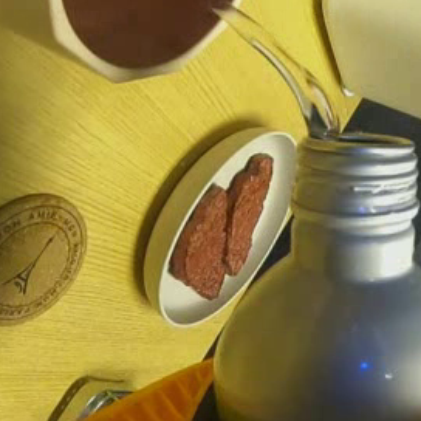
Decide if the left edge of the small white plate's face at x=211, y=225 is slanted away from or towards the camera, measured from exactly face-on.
Towards the camera.
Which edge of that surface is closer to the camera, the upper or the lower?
The upper edge.
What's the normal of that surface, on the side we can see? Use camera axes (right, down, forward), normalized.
[0.79, 0.35, -0.50]
